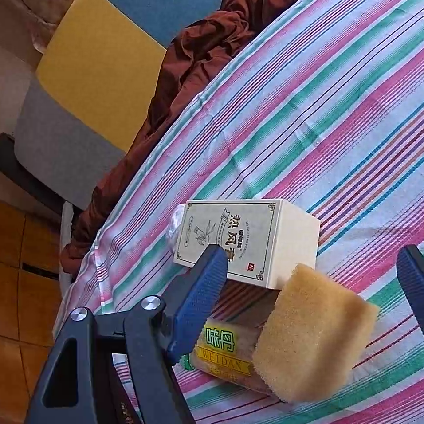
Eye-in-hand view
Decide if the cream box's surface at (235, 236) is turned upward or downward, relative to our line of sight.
Up.
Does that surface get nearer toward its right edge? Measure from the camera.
Yes.
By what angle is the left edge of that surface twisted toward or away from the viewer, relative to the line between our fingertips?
29 deg away.
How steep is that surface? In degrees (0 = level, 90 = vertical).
0 deg.
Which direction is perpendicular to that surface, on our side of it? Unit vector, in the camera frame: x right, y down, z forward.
x=-0.74, y=-0.27, z=-0.62
